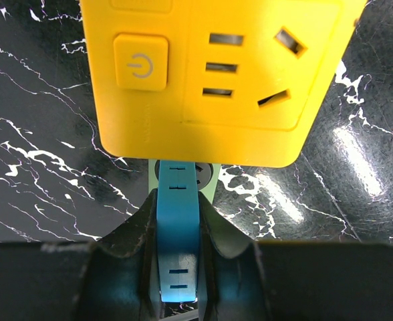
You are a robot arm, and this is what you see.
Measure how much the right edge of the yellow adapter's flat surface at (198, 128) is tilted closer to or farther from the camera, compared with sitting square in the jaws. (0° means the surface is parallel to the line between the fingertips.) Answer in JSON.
{"direction": "closer", "degrees": 1}

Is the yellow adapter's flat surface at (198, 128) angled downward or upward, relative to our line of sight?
Down

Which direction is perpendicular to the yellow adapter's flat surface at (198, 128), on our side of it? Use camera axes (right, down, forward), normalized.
[0.03, 0.63, -0.78]

